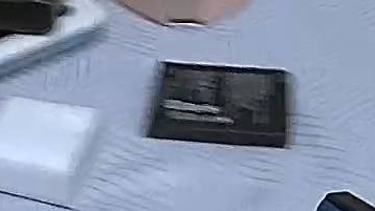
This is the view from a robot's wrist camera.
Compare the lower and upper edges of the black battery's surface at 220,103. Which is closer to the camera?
the lower edge
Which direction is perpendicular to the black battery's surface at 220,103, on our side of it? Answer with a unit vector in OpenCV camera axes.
[0.03, -0.79, -0.61]
